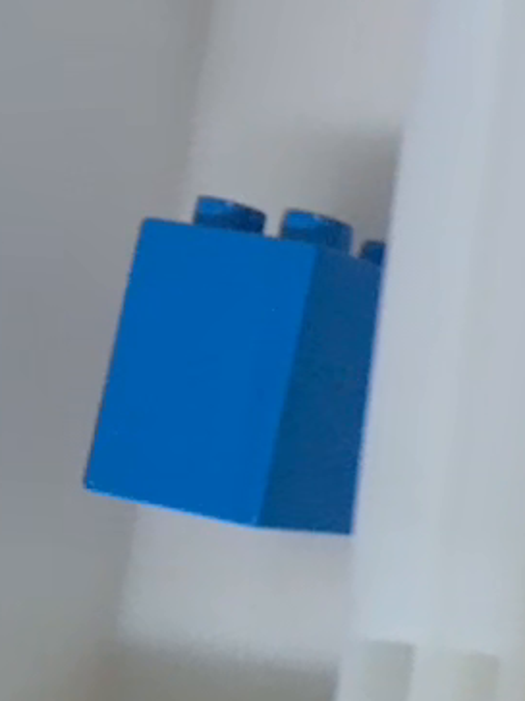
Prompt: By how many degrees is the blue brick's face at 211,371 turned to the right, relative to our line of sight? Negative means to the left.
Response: -41

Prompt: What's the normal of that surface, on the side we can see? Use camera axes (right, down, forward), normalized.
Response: (-0.63, -0.18, -0.76)

